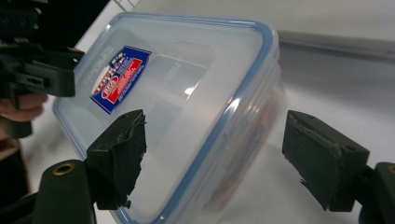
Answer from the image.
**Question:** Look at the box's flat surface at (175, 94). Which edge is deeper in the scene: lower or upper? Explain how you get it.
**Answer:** Normal (right, down, forward): [-0.49, -0.40, -0.78]
Result: upper

